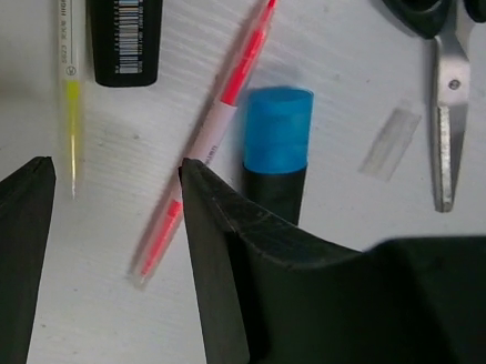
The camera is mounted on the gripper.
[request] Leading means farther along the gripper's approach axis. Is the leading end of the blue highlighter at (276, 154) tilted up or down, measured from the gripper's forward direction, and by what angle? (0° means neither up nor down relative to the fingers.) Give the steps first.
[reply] Ends: upper (278, 87); lower (274, 222)
Axis, lower to upper (right, down, forward): x=0.00, y=-0.86, z=-0.51
Fingers: x=-0.14, y=-0.86, z=0.50
Result: up by 61°
